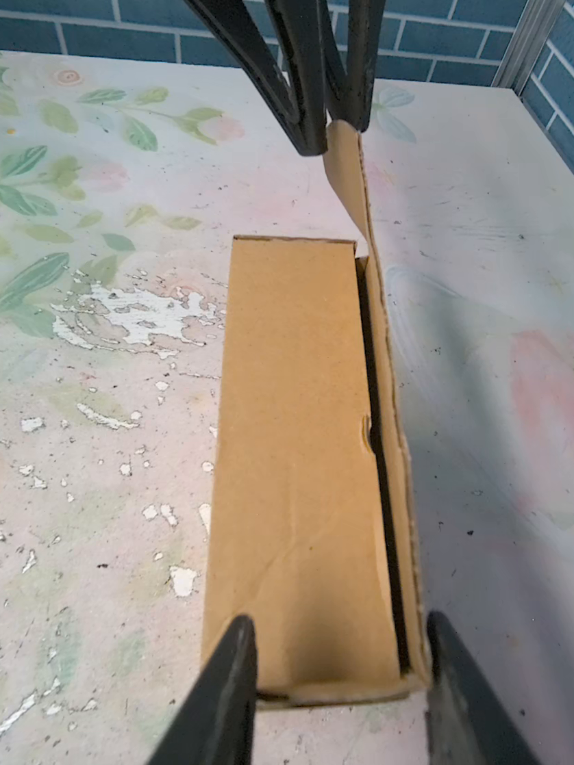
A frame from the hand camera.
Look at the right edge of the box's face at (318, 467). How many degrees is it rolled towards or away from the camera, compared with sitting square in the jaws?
Towards by 2°

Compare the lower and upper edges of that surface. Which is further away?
Upper

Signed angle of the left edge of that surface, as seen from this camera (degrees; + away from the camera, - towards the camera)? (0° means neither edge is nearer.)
3

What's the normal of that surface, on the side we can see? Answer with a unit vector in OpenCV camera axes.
(-0.11, -0.49, -0.86)

